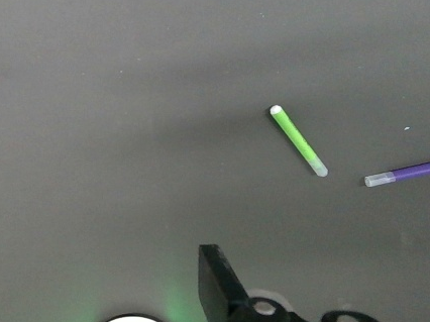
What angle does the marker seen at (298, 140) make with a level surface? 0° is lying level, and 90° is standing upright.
0 degrees

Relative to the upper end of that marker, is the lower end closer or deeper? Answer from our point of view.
deeper

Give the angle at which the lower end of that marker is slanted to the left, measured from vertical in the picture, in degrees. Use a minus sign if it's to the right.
-37

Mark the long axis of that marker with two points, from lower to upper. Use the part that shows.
(325, 176) and (272, 106)

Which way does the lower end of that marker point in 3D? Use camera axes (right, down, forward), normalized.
(0.56, 0.66, 0.50)

